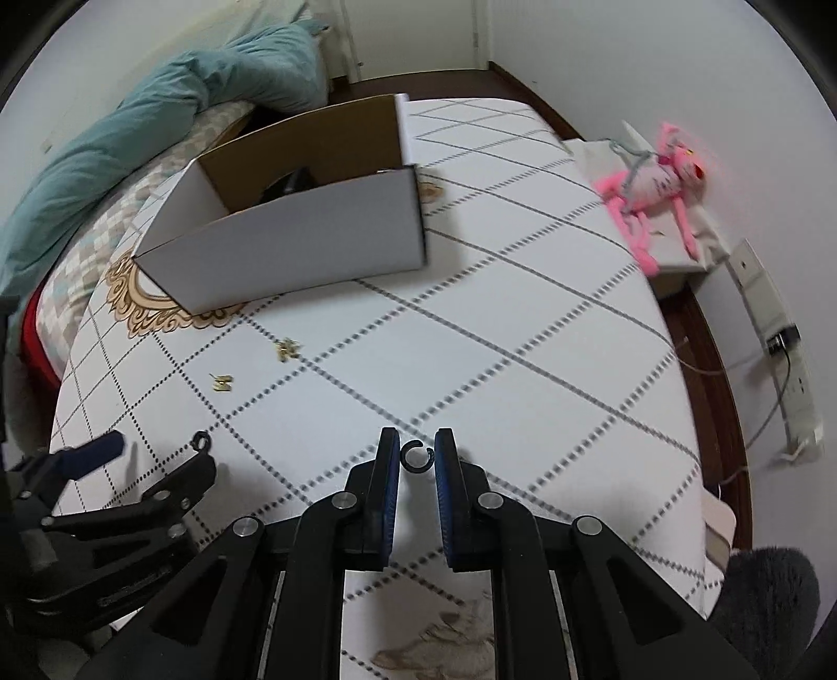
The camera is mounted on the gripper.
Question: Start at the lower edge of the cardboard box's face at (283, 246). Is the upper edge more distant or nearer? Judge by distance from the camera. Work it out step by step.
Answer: Normal (right, down, forward): (0.10, 0.88, -0.46)
Result: nearer

